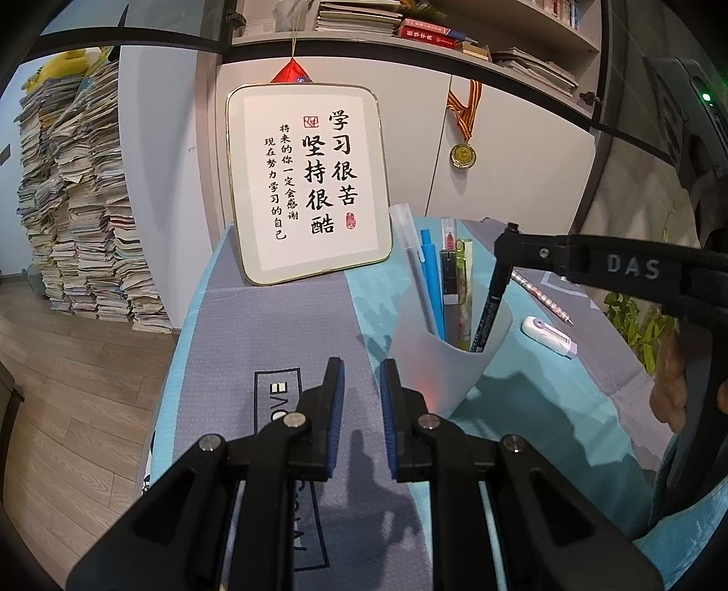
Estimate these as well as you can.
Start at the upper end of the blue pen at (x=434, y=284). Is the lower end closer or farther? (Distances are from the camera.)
farther
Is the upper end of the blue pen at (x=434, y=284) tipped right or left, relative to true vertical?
left
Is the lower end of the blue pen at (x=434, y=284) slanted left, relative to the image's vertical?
no
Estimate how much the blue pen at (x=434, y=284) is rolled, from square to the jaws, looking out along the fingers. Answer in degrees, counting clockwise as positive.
-11
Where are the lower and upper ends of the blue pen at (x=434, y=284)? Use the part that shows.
(x=441, y=340) and (x=424, y=228)
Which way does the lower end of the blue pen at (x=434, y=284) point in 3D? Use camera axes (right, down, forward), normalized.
x=0.18, y=0.97, z=0.13
